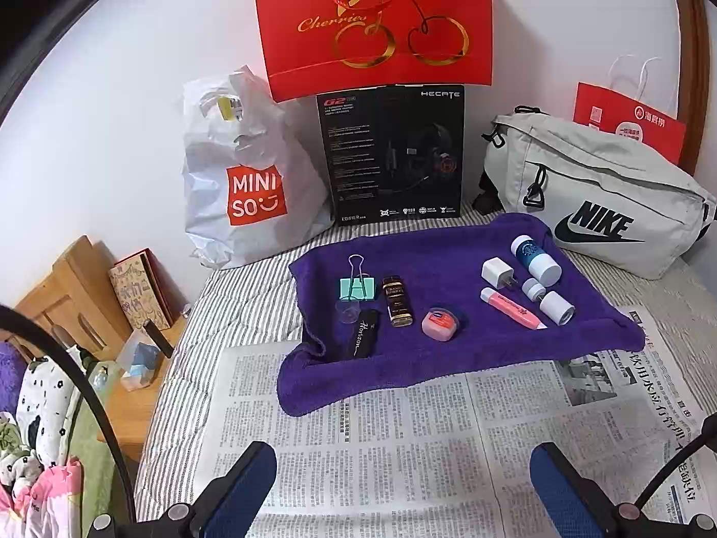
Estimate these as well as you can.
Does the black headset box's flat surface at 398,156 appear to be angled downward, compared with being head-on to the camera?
Yes.
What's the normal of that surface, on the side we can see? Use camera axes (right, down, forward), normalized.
(-0.02, 0.59, -0.80)
